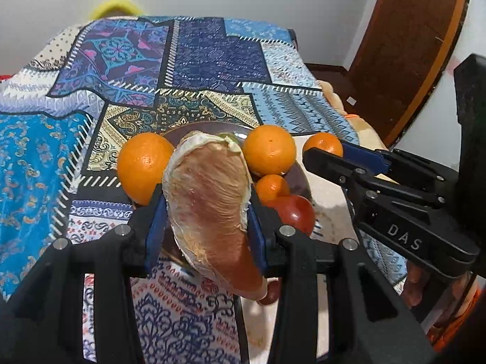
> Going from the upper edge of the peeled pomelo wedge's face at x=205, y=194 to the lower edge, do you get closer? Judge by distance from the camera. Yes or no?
no
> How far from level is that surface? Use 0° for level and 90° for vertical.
59°
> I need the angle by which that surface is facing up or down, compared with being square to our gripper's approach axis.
2° up
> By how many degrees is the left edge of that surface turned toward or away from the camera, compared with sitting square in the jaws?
17° away
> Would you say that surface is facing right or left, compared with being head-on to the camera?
left
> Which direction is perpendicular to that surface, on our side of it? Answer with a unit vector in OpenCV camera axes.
x=-0.13, y=0.43, z=-0.89
